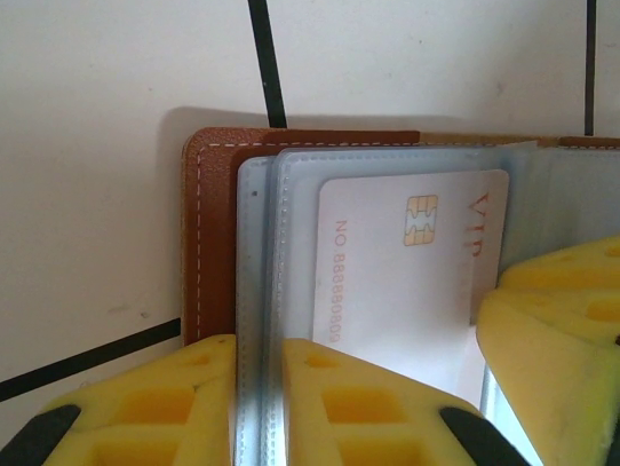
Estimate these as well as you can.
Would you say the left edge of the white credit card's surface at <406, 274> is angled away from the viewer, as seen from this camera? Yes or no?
no

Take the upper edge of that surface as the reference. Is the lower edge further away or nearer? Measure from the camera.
further away

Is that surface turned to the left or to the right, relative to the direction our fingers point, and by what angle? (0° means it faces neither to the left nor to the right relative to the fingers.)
24° right

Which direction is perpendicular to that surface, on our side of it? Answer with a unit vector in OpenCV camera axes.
(0.50, 0.26, -0.83)

